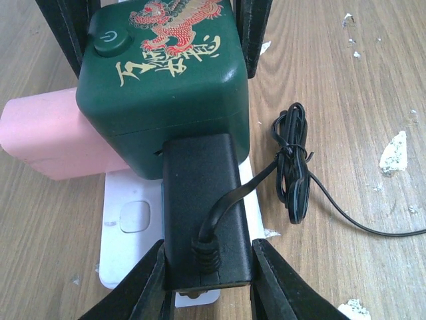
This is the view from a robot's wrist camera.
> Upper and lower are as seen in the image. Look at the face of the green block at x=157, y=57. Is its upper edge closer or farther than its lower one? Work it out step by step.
Normal (right, down, forward): (-0.13, -0.44, -0.89)
Result: farther
